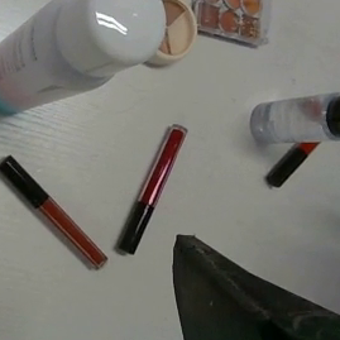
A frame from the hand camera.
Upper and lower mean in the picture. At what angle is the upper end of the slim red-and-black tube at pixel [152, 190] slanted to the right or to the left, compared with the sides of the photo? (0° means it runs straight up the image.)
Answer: 24 deg right
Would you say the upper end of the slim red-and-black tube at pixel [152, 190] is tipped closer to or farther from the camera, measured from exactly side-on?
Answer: Farther
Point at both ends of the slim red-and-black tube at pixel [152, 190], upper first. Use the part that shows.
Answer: [180, 126] and [124, 252]
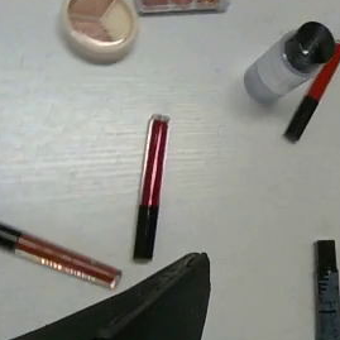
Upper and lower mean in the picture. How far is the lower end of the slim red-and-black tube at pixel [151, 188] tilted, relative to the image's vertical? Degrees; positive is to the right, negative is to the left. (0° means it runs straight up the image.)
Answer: -7
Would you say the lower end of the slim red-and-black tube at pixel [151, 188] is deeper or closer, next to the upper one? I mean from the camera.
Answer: Closer
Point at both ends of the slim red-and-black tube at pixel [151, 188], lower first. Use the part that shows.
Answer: [141, 260] and [160, 115]
